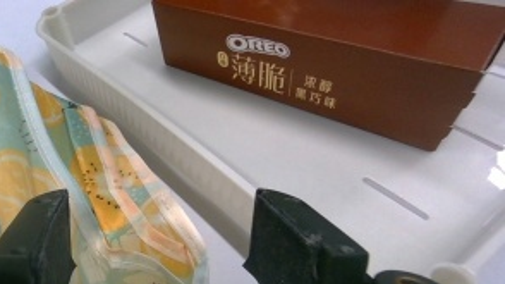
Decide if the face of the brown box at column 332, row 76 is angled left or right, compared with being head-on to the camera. left
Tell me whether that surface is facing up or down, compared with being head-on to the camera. down
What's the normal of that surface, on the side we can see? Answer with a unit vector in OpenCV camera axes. [-0.50, 0.65, -0.58]
